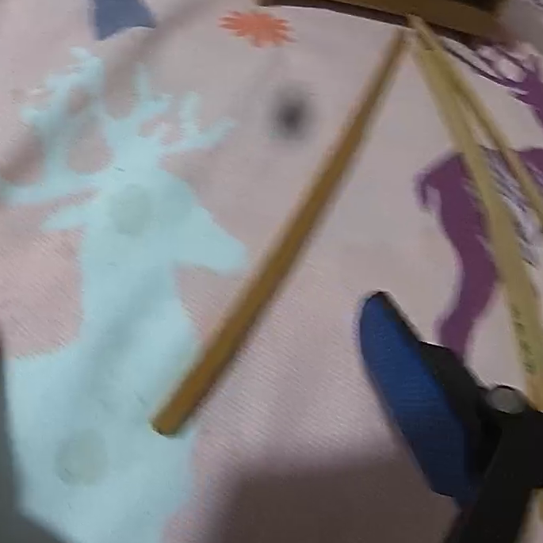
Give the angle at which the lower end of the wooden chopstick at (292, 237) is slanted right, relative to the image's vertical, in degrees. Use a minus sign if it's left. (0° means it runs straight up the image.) -31
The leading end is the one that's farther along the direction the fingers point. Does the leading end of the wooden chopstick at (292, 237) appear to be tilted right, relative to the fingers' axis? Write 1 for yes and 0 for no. 1
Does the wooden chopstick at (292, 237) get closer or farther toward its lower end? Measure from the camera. closer
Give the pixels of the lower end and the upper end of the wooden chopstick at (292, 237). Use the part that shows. (159, 433) and (405, 30)
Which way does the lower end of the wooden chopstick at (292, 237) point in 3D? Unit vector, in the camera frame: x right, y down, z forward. (-0.46, 0.73, -0.51)
